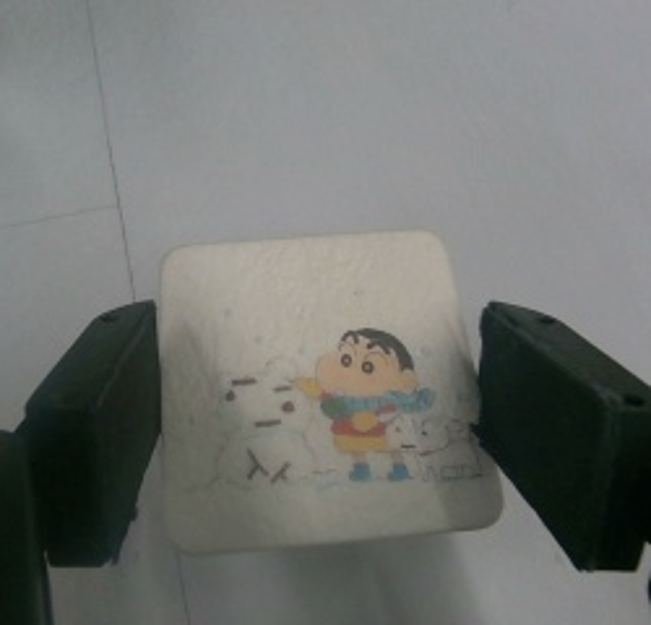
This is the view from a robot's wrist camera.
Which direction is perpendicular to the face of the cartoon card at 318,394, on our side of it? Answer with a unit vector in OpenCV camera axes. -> [0.09, -0.38, -0.92]
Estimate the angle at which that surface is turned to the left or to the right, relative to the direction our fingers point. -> To the left by 1 degree.
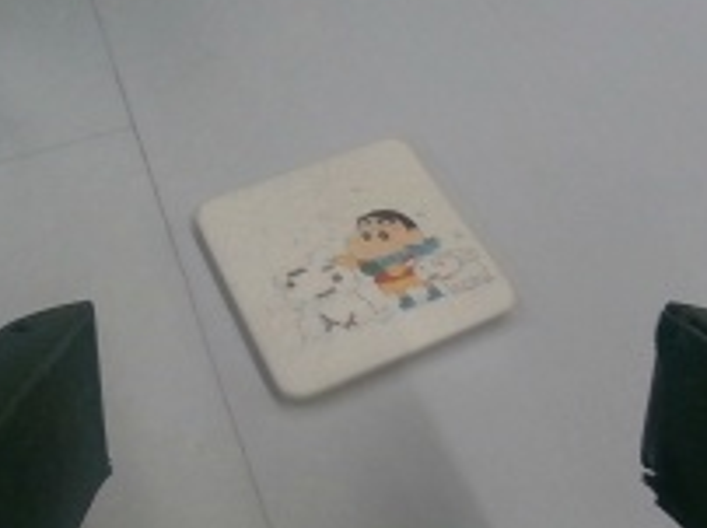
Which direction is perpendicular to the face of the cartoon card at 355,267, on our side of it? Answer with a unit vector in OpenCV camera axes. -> [0.03, -0.58, -0.81]
